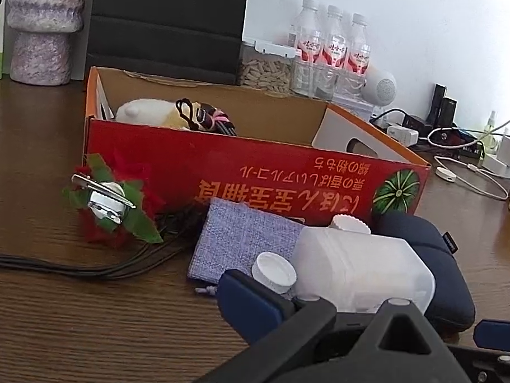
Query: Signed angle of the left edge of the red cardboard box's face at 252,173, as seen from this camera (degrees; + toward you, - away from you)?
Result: 20
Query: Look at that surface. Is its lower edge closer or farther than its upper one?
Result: Farther
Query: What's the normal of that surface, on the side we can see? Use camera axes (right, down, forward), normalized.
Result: x=0.31, y=0.49, z=-0.82
